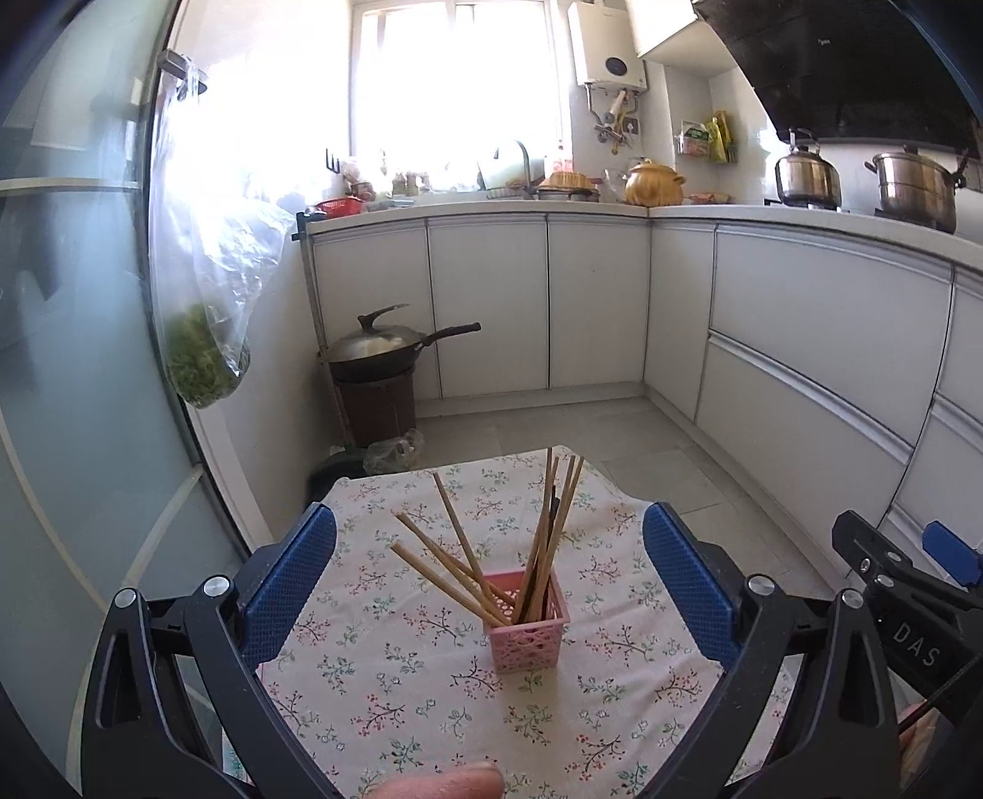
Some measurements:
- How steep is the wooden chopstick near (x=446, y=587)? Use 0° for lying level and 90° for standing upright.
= 57 degrees
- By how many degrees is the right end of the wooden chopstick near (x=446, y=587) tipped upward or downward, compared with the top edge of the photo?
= down by 37 degrees
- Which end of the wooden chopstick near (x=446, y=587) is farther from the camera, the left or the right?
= right
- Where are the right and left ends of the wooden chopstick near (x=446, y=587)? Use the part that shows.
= (x=502, y=628) and (x=392, y=543)
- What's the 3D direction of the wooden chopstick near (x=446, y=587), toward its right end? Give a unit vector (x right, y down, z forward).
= (0.58, 0.74, 0.33)
